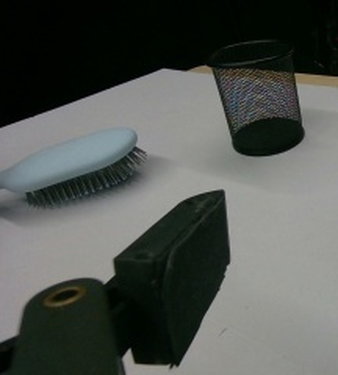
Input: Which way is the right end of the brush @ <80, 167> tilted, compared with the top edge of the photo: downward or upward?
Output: up
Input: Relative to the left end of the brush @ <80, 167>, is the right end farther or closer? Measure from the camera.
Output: closer
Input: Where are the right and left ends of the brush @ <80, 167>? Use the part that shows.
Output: <140, 144> and <7, 195>
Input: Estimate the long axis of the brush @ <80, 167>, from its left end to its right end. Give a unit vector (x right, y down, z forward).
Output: [0.89, -0.42, -0.16]
